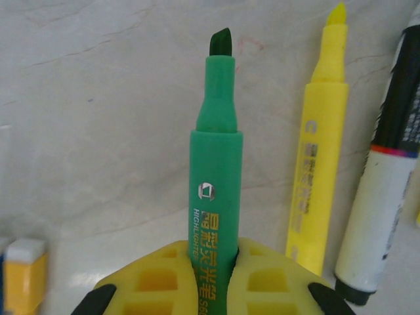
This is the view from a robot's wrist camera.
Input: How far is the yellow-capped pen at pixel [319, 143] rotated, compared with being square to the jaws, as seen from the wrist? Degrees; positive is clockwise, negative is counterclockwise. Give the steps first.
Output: Ends: upper [339, 3]; lower [301, 270]
Axis, lower to upper (right, down, forward): x=0.06, y=-0.98, z=-0.19
Fingers: x=-0.01, y=-0.44, z=0.90
Result: 4
